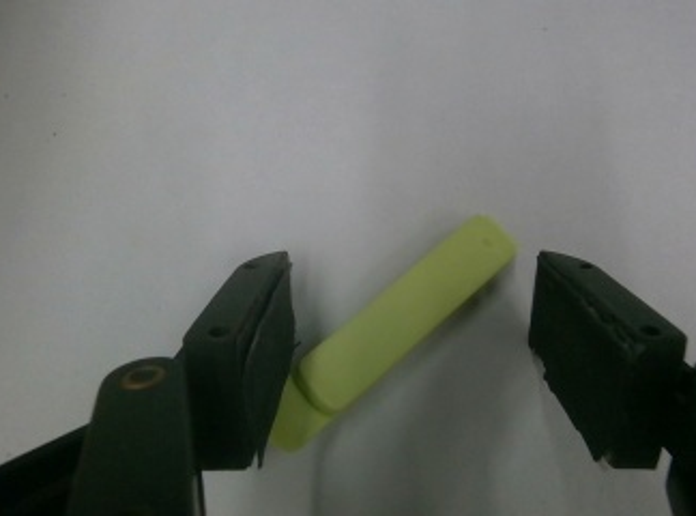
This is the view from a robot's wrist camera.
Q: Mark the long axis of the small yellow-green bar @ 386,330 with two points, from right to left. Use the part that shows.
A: 501,226 and 266,437
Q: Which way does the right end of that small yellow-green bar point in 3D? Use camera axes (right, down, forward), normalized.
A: x=0.76, y=-0.63, z=0.18
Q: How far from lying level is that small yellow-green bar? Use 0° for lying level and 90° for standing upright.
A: 0 degrees
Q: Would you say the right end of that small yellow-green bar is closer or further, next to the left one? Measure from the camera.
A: further
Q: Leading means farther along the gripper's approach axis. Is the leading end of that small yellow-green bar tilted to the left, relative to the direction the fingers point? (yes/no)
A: no
